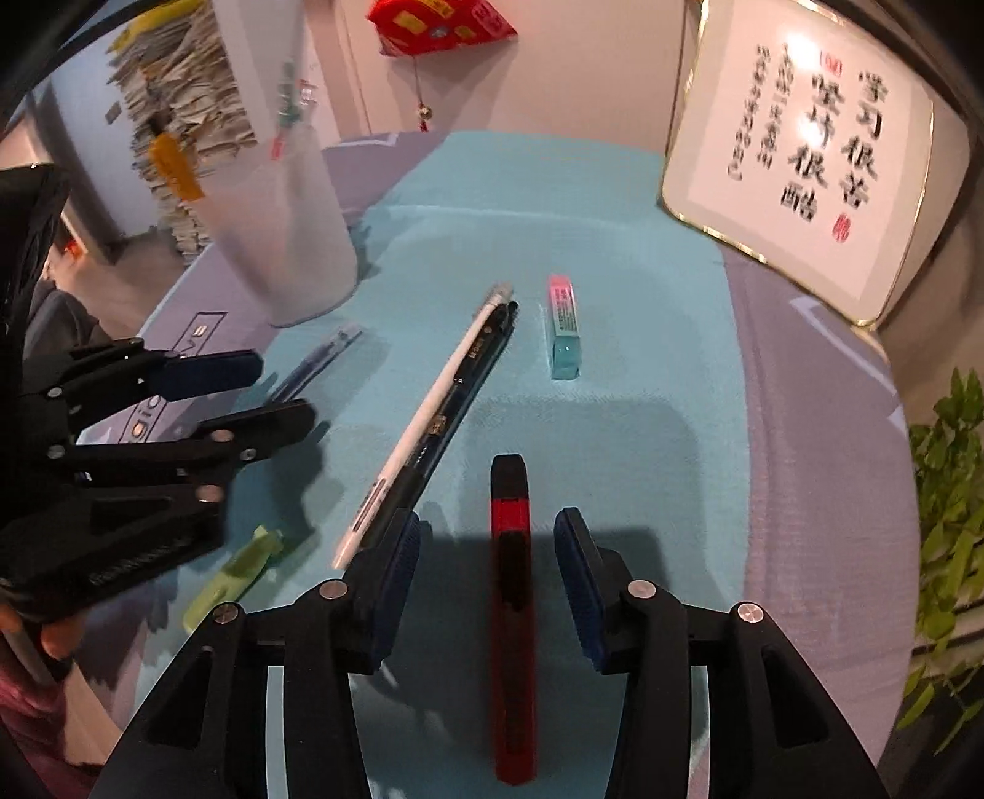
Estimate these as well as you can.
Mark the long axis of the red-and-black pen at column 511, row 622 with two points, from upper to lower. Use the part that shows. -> column 506, row 455 and column 514, row 785
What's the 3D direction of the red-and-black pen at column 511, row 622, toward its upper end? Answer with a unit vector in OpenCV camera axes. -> [-0.02, -0.85, 0.53]
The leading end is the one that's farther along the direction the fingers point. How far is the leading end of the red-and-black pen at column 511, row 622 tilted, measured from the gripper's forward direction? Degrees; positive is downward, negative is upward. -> -46
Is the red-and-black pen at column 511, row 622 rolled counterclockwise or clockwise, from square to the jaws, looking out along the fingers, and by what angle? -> 1 deg counterclockwise
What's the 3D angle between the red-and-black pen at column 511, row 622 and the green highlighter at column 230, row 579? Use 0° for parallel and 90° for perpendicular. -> 45 deg
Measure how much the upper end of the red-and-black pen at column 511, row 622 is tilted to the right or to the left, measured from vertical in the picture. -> 1 deg to the left
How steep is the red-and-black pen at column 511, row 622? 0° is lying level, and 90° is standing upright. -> 0 deg
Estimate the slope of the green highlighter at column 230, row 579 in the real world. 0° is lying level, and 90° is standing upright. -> 5 deg
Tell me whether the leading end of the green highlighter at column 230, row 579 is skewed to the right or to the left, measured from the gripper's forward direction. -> to the right
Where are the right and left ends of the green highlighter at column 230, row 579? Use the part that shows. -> column 281, row 533 and column 182, row 626
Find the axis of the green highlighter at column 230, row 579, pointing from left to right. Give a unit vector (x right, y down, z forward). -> [0.69, -0.60, 0.41]
